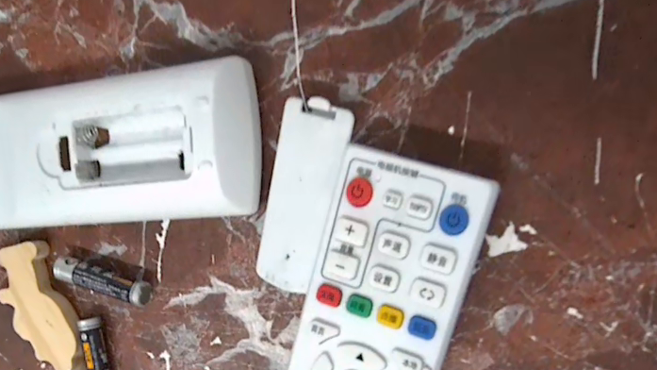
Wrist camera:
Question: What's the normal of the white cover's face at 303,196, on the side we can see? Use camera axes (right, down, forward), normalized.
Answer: (-0.33, 0.08, -0.94)

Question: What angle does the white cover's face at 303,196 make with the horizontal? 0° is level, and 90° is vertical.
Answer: 6 degrees

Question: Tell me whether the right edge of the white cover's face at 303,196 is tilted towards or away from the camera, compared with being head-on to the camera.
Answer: towards the camera

